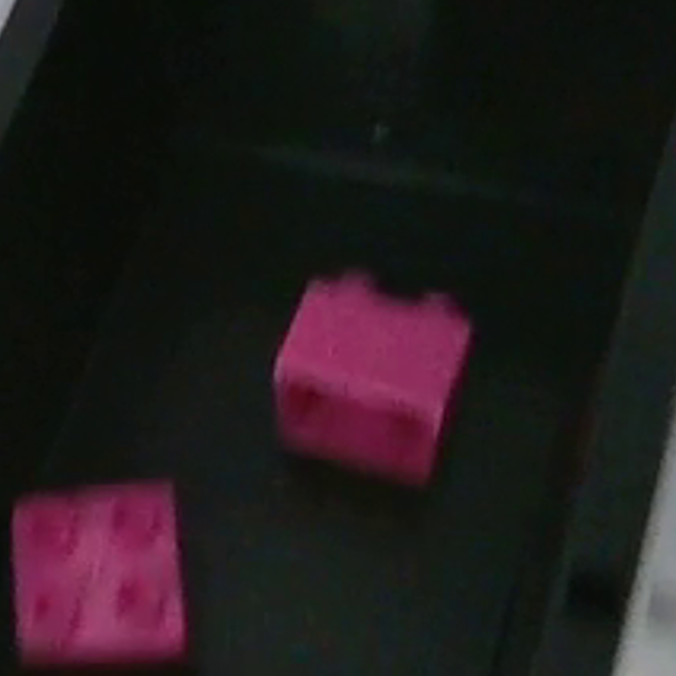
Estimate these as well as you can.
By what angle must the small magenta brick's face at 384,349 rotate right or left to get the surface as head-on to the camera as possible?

0°

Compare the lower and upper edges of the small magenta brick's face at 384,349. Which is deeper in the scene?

the upper edge

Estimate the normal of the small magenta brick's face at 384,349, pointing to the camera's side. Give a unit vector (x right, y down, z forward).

x=-0.04, y=-0.53, z=-0.85

